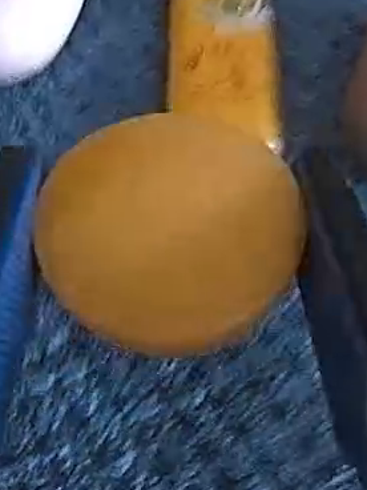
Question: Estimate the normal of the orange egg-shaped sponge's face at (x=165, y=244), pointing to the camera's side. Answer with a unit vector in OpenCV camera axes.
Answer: (-0.04, -0.29, -0.96)

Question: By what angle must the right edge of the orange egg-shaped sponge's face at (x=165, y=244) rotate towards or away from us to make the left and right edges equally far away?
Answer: turn it away from us by 3 deg

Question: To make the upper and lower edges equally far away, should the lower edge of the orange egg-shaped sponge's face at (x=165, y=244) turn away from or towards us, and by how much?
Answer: turn it away from us by 17 deg

